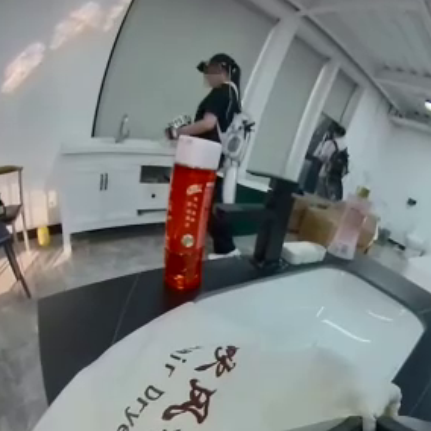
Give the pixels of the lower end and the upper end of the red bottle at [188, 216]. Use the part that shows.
[183, 290] and [202, 139]
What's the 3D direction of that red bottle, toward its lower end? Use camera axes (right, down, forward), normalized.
(-0.16, 0.94, 0.29)
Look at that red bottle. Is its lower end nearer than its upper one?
no
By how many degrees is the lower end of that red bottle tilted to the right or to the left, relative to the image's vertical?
to the left by 7°
